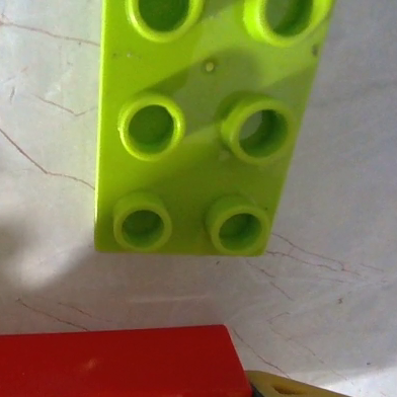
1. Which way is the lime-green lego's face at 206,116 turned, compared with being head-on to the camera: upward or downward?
down
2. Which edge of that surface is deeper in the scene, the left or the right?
right
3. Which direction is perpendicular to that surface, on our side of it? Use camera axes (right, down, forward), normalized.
(0.19, 0.40, -0.90)
